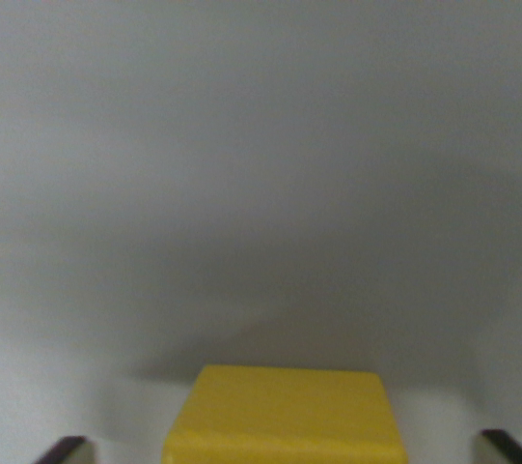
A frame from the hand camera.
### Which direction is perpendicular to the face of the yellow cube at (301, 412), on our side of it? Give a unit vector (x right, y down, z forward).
(0.04, -0.99, -0.12)

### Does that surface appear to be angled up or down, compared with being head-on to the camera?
Up

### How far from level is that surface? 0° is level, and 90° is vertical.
88 degrees

